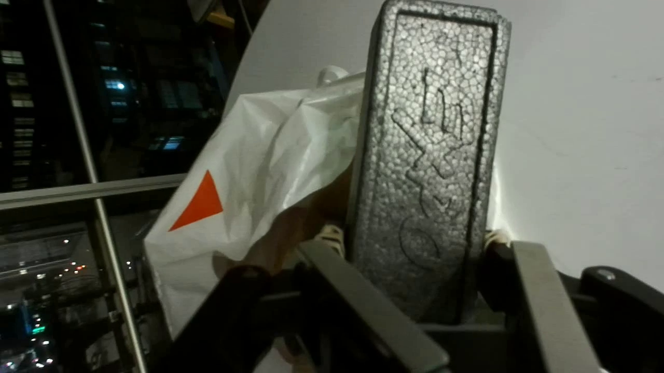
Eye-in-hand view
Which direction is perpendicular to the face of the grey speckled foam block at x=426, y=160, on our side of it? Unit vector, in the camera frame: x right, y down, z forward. x=0.05, y=0.06, z=-1.00
